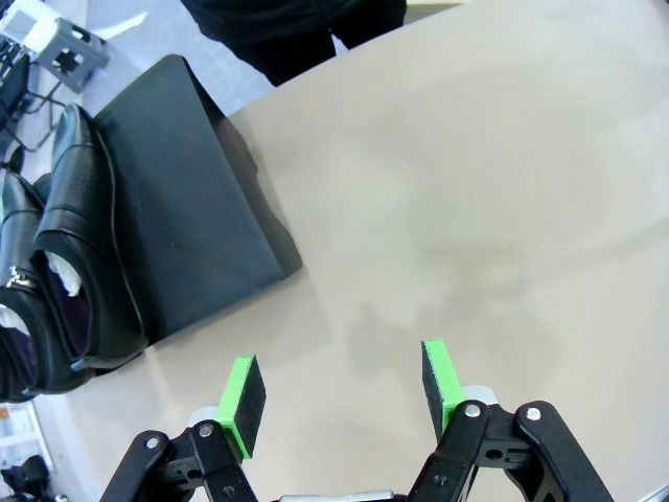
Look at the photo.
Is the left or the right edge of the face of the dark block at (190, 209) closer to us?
the right edge
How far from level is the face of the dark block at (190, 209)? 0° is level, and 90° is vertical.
15 degrees
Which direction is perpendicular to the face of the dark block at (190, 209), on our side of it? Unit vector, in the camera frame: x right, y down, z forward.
[-0.17, 0.12, -0.98]
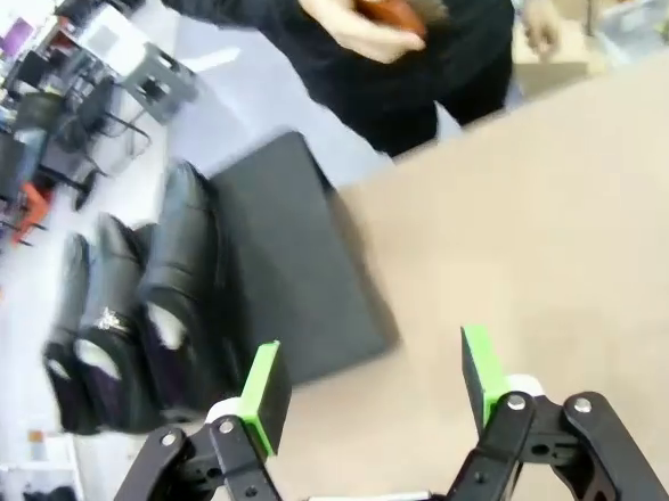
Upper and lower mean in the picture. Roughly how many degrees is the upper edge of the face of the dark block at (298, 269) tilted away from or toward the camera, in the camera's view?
away from the camera by 1 degree
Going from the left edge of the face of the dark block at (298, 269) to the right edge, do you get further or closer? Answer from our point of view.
closer
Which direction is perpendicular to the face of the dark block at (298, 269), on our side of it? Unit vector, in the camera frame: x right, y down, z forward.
[-0.39, -0.06, -0.92]
